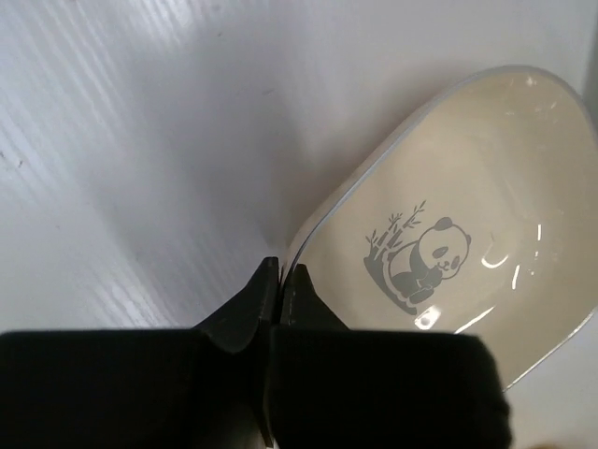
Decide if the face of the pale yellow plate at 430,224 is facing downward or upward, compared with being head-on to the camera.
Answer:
Downward
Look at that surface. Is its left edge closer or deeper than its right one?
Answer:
Closer
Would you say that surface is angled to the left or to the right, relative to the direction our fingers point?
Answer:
To the right
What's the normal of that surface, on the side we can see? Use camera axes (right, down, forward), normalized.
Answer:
(0.21, 0.38, -0.90)
